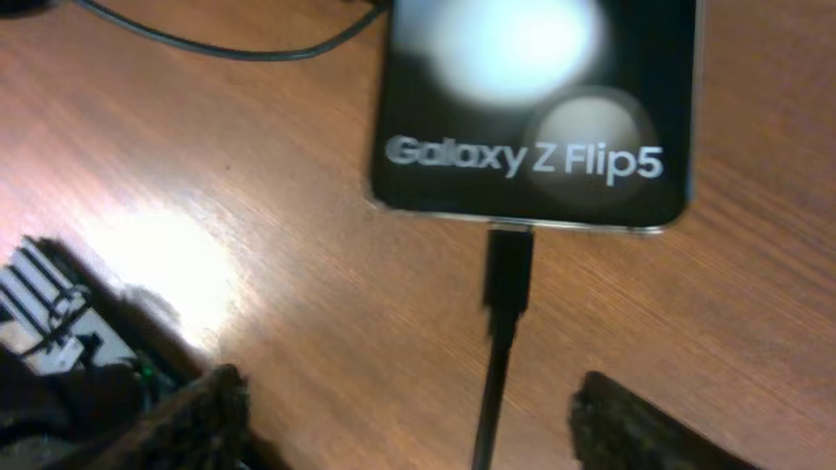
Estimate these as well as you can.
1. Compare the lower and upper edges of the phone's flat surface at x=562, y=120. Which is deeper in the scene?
upper
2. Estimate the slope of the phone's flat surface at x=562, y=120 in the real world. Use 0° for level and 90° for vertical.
3 deg
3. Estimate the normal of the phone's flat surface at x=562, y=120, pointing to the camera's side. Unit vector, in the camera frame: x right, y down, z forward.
x=-0.18, y=-0.14, z=-0.97
